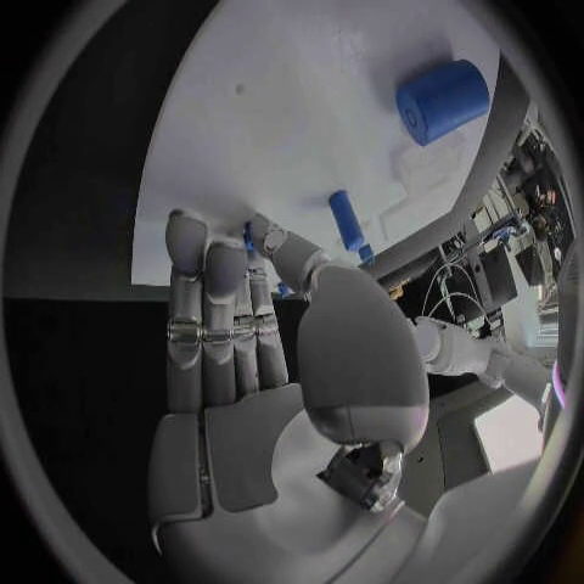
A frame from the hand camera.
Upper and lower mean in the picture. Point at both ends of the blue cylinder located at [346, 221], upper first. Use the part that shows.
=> [335, 193] and [357, 251]
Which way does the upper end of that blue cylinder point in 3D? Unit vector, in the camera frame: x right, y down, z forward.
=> [-0.26, -0.93, 0.25]
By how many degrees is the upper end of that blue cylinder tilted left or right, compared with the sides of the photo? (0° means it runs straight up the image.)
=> 21° left
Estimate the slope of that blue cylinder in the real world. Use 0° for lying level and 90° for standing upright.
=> 87°
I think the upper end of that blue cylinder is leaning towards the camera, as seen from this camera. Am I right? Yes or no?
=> no
